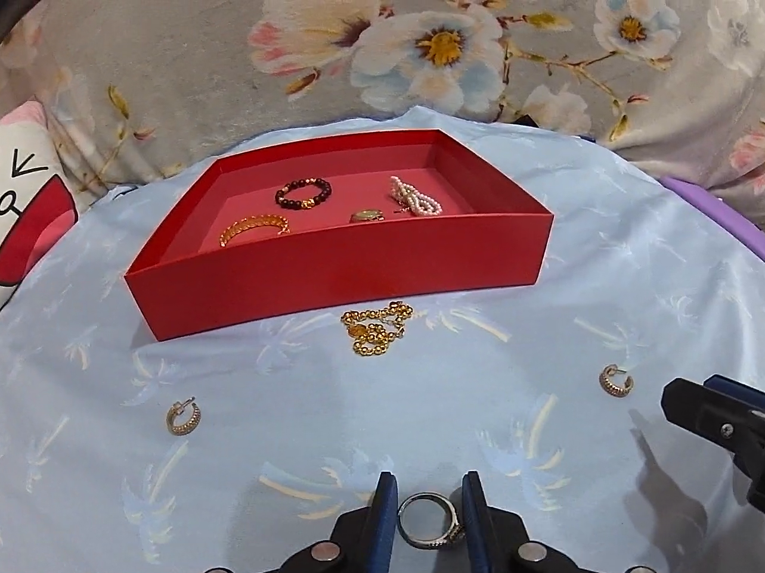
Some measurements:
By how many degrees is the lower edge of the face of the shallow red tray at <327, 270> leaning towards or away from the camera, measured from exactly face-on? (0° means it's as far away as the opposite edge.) 32° away from the camera
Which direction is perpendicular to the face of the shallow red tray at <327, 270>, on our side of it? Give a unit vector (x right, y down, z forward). [0.16, 0.57, -0.81]
